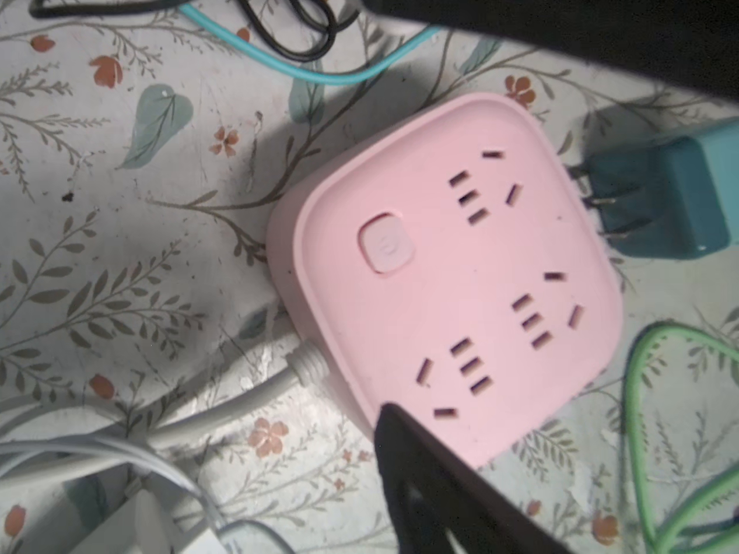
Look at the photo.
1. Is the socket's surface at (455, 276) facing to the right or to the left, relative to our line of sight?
Right
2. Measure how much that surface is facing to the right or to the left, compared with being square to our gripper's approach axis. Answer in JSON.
{"direction": "right", "degrees": 6}
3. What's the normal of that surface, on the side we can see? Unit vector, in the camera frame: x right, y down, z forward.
x=0.52, y=0.10, z=-0.85
